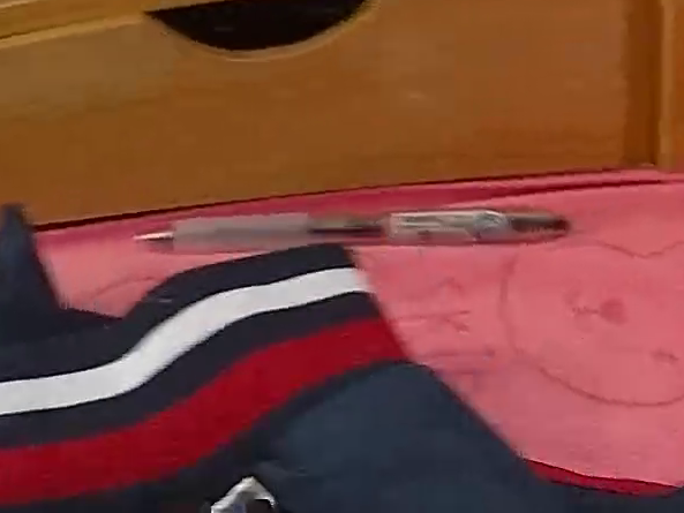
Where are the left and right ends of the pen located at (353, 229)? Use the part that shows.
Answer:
(137, 237) and (569, 225)
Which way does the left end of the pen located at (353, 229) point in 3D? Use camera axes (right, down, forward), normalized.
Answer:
x=-0.99, y=0.02, z=0.16
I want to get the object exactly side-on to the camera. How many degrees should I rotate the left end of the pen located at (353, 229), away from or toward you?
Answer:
Turn it toward me by 9 degrees.
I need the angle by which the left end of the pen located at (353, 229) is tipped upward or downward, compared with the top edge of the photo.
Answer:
Down by 2 degrees.
